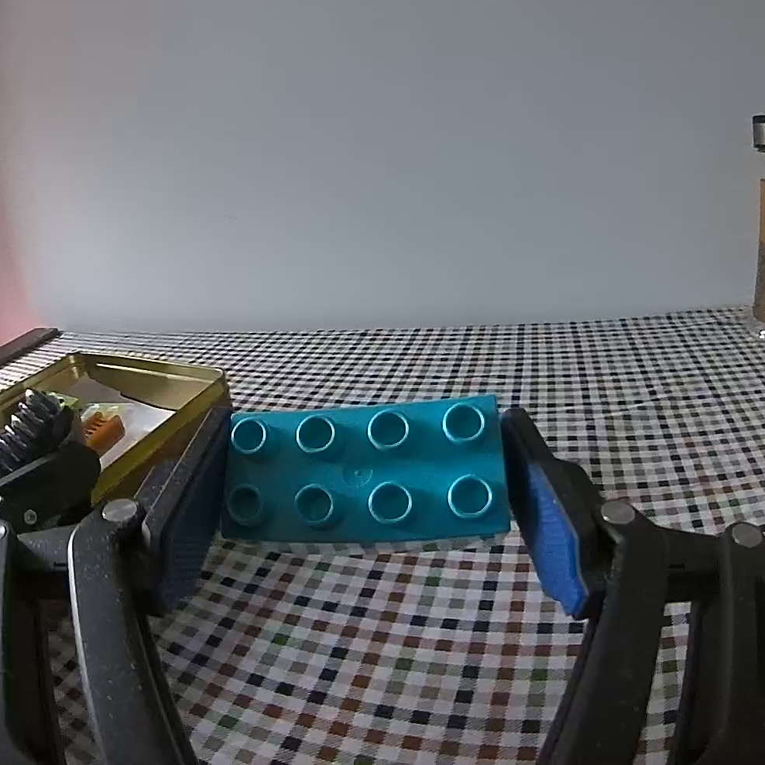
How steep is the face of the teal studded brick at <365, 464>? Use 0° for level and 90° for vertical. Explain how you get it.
Normal (right, down, forward): x=-0.15, y=-0.37, z=-0.92
Up: x=-0.10, y=-0.89, z=-0.45
Result: 41 degrees.
